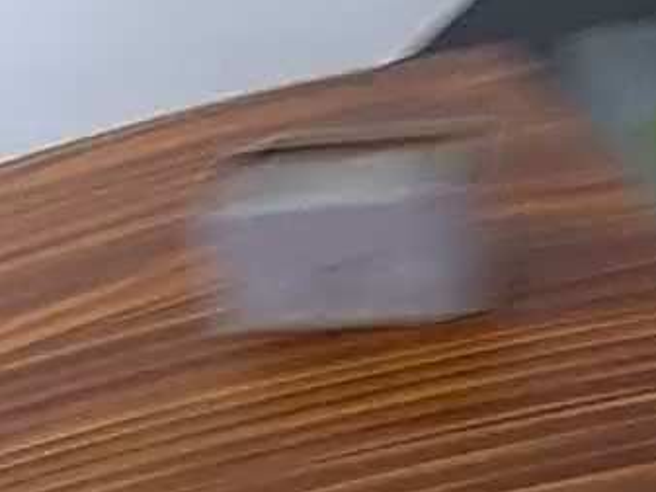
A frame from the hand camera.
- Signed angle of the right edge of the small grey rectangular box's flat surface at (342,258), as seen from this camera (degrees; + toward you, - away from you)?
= 13
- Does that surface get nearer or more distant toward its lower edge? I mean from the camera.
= More distant.
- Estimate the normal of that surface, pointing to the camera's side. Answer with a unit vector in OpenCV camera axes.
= [-0.21, 0.44, -0.88]
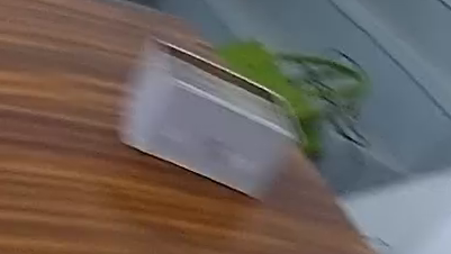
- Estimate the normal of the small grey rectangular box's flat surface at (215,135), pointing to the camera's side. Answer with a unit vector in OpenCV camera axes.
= [0.12, 0.44, -0.89]
